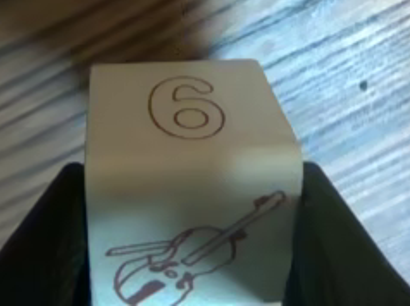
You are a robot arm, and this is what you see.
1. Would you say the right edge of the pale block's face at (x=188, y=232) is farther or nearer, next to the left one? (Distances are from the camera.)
farther
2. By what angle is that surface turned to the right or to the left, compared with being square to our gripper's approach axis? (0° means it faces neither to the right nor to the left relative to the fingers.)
6 degrees to the right
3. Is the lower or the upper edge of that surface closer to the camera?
the upper edge
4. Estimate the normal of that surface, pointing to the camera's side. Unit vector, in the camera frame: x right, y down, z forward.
(0.14, 0.55, -0.82)
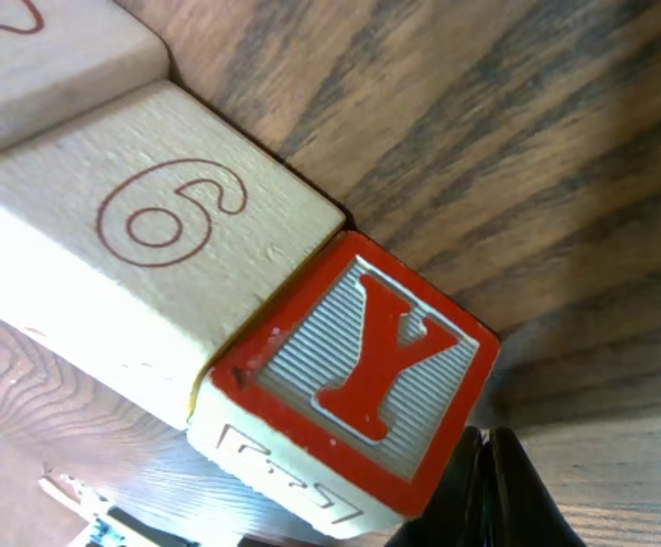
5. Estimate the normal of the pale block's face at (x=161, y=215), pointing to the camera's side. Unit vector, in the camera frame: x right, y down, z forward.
(0.28, -0.44, -0.85)
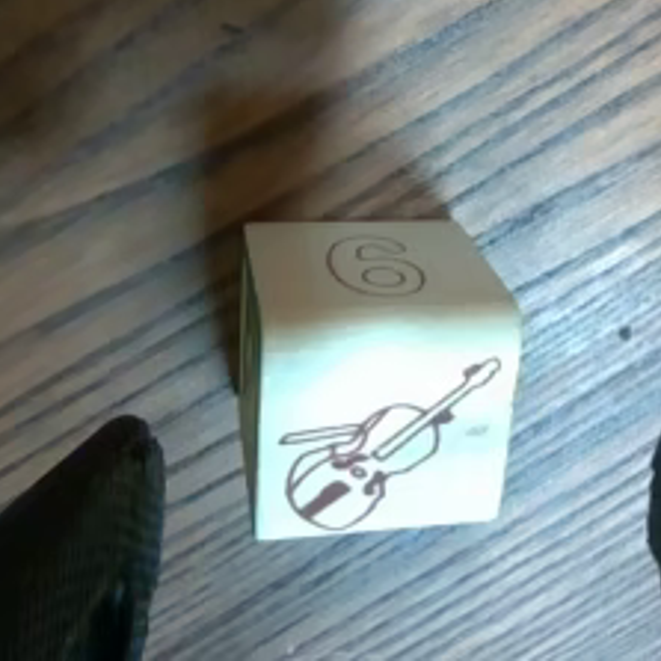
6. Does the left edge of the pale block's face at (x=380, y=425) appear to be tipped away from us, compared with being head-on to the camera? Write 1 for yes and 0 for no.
0
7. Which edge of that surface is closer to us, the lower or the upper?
the upper edge
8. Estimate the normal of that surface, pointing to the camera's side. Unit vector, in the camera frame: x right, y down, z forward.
(0.17, 0.49, -0.85)
